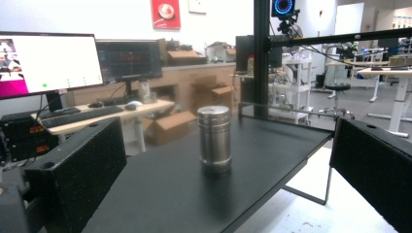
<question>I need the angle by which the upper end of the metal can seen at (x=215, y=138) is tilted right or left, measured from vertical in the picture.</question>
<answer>1 degree left.</answer>
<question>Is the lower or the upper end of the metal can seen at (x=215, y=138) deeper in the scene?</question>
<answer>Lower.</answer>
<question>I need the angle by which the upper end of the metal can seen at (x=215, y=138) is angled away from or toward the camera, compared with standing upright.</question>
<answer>1 degree away.</answer>
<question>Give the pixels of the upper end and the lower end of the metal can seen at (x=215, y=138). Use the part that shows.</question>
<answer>(x=214, y=105) and (x=215, y=172)</answer>
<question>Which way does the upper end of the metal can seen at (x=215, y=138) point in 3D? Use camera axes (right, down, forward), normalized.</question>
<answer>(-0.03, -0.97, -0.26)</answer>
